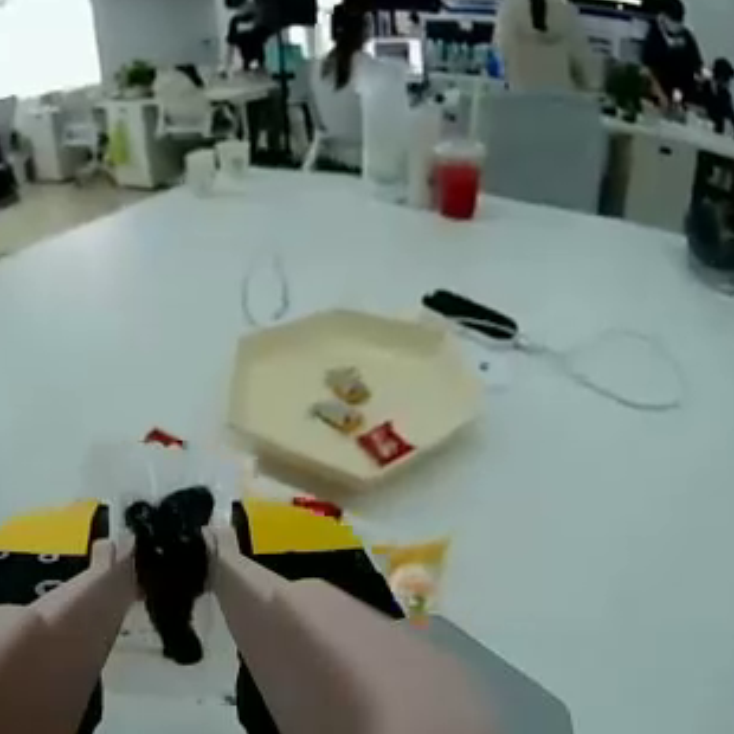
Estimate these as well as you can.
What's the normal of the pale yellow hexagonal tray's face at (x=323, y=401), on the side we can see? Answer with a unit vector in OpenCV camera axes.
(0.04, -0.82, -0.57)
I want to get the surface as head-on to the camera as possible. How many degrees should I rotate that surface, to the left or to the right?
0 degrees
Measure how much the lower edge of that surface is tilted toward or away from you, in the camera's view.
51 degrees toward
